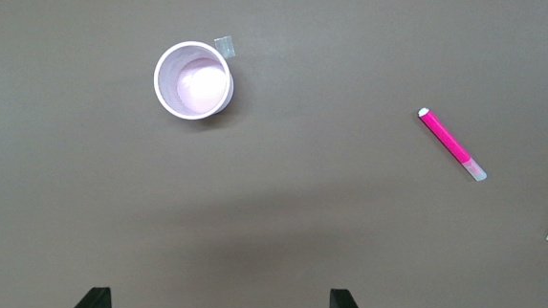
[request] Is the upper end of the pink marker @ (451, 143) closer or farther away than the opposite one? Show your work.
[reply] Ends: upper (420, 109); lower (483, 179)
Axis, lower to upper (right, down, forward): [-0.69, -0.71, -0.13]
Result: Closer
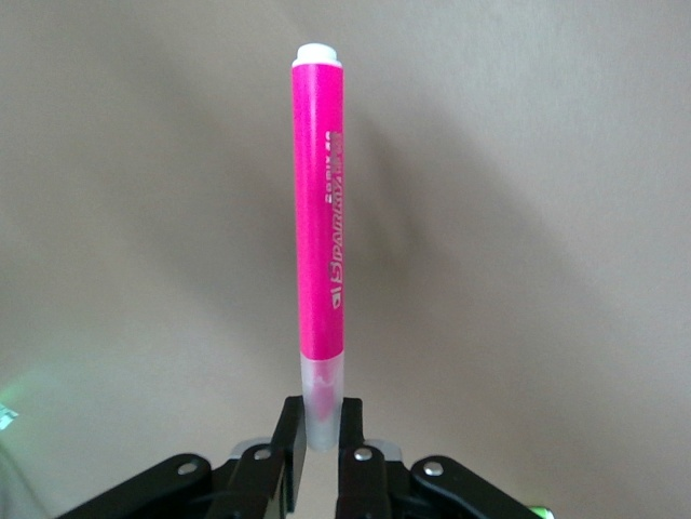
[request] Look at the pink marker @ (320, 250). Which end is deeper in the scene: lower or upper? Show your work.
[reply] Ends: upper (316, 43); lower (324, 450)
Axis, lower to upper (right, down, forward): [0.00, -0.97, -0.26]
Result: Lower
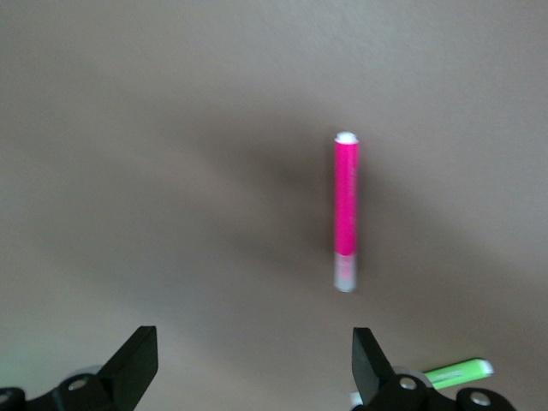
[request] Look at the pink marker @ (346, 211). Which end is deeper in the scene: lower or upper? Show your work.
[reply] Ends: upper (346, 132); lower (345, 291)
Axis, lower to upper (right, down, forward): [-0.08, -0.92, -0.39]
Result: Lower
